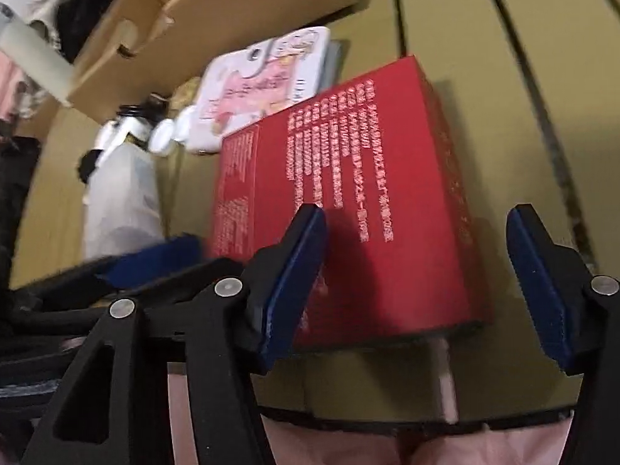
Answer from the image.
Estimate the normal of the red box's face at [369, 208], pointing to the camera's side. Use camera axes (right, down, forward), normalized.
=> (-0.59, -0.24, -0.77)
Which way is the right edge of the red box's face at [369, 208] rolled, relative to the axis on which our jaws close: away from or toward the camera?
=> Toward
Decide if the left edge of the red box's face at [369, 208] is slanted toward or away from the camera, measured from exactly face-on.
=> Away
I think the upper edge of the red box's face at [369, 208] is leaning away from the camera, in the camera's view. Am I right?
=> Yes
